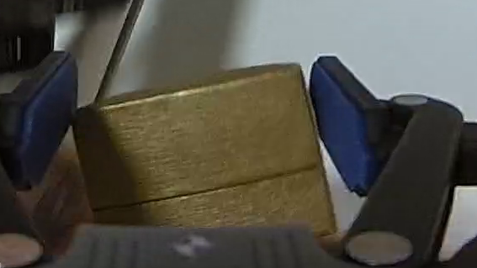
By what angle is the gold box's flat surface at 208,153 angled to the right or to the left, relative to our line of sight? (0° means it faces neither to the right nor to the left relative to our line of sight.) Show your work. Normal (right, down, forward): [-0.04, 0.10, -0.99]
Result: To the left by 5°.
